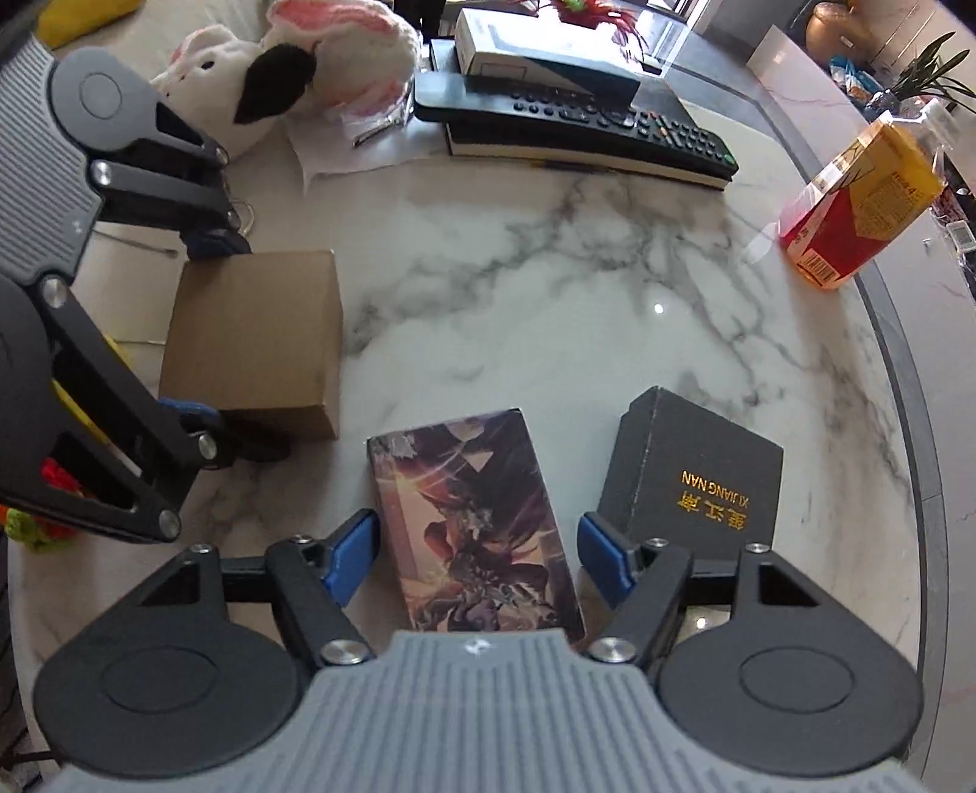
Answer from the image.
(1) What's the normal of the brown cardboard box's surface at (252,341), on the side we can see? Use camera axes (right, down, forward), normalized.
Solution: [0.20, -0.33, -0.92]
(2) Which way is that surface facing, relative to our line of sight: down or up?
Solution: up
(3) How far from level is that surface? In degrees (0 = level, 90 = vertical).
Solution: 1°
